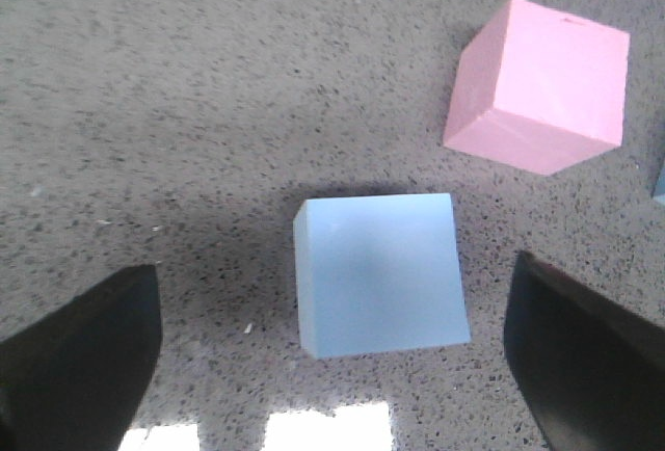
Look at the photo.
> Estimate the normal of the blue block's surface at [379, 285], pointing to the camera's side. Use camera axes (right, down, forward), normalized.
[0.15, -0.16, -0.98]
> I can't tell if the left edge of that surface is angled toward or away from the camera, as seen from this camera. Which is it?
Toward.
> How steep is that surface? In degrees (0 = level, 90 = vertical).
1°.
